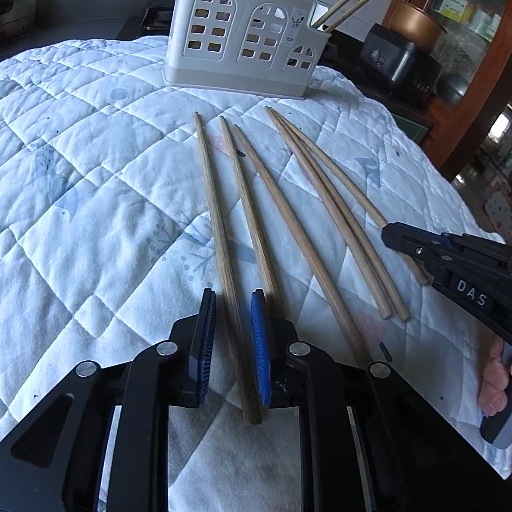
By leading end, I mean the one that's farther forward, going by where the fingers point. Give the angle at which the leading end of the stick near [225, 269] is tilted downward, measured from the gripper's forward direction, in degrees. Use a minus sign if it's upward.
-40
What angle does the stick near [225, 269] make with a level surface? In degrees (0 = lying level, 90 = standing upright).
1 degree
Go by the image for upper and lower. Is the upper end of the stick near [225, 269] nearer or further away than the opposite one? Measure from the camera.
further away
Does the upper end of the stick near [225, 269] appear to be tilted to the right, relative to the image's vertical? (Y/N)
N
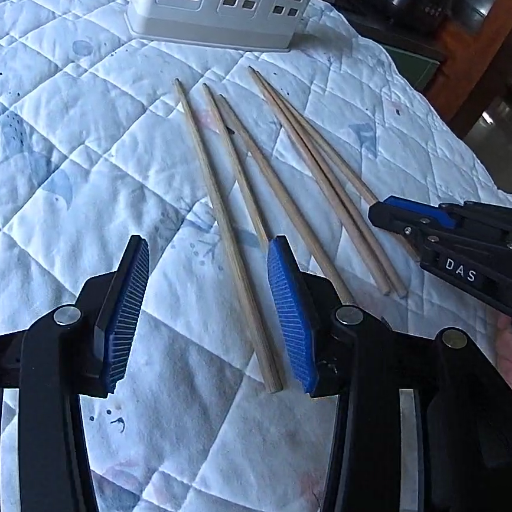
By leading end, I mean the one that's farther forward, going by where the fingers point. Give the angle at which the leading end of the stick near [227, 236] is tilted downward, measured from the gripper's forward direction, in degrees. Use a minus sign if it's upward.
-32
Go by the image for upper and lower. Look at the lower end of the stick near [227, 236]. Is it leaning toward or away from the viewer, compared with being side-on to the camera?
toward the viewer
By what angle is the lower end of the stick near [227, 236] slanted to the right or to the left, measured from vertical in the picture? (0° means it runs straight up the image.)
17 degrees to the right
